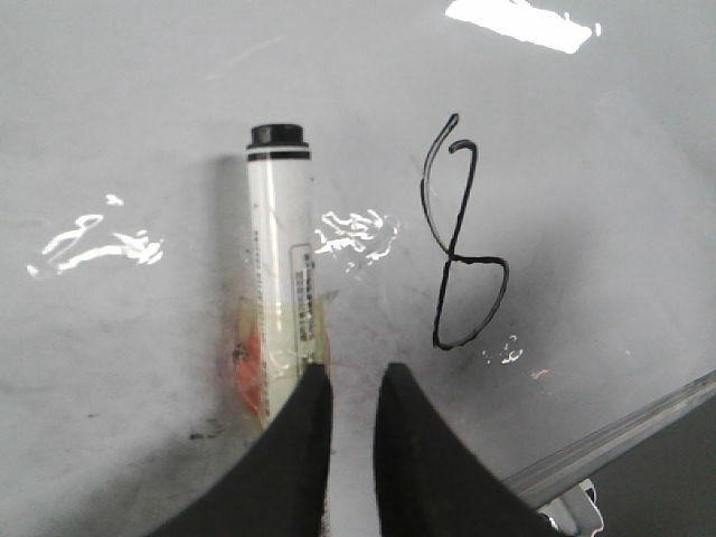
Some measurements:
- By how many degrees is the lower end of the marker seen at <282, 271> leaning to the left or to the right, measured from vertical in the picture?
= Right by 1 degree.
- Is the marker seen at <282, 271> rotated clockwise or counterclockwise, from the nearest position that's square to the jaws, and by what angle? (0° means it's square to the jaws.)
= CCW by 3 degrees.
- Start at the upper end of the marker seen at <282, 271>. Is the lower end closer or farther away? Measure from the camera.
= Farther away.
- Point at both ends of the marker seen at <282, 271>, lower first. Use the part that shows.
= <285, 423> and <278, 124>
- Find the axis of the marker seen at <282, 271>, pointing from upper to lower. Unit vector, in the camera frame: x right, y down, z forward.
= (0.01, 0.99, 0.15)
